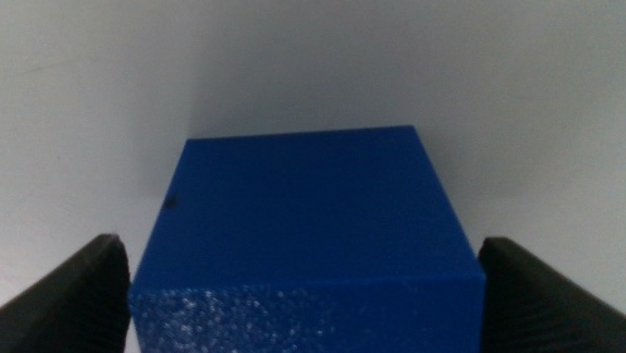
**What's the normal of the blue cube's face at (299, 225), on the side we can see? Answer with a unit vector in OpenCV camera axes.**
(-0.02, -0.87, -0.50)

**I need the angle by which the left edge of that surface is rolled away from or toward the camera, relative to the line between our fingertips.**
4 degrees away from the camera

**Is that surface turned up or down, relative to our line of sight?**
up

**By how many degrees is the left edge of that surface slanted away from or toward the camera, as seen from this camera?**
3 degrees away from the camera

